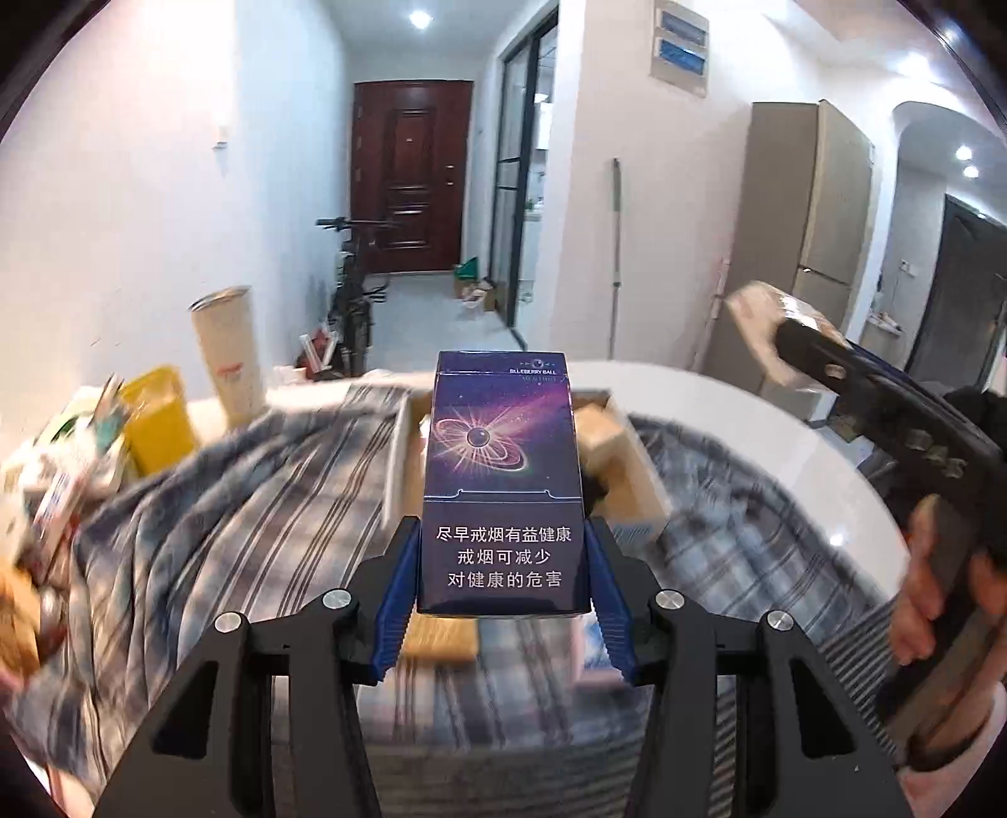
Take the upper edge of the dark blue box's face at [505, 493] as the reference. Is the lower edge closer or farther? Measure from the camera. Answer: closer
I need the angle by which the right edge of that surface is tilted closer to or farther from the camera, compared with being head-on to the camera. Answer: 3 degrees farther
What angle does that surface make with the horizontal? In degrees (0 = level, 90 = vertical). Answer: 22 degrees
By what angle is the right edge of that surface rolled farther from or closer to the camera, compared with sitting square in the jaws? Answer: 1 degree farther
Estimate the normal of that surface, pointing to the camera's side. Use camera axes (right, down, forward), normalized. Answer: x=0.04, y=-0.59, z=-0.81
